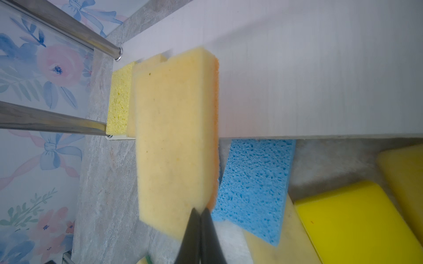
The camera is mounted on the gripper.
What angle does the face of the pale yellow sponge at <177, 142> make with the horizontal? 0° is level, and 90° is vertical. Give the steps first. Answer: Normal (right, down, forward): (-0.48, 0.00, -0.88)
Up: (-0.46, -0.14, -0.88)
Result: 8 degrees.
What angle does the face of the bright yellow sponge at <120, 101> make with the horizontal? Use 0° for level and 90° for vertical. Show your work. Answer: Normal (right, down, forward): (-0.48, -0.13, -0.87)
Up: (-0.46, -0.14, -0.88)
Result: 1 degree.
